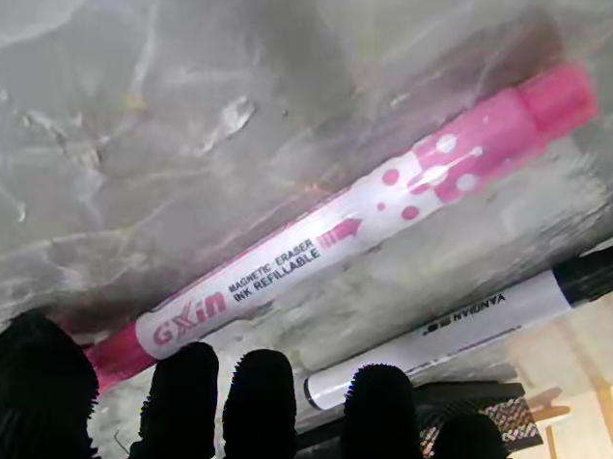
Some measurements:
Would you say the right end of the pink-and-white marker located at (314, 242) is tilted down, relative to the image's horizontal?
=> no
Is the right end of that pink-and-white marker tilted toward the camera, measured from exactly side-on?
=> yes
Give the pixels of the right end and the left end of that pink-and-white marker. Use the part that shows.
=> (590, 80) and (91, 373)
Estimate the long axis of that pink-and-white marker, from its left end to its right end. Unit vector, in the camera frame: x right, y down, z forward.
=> (0.83, -0.49, -0.26)
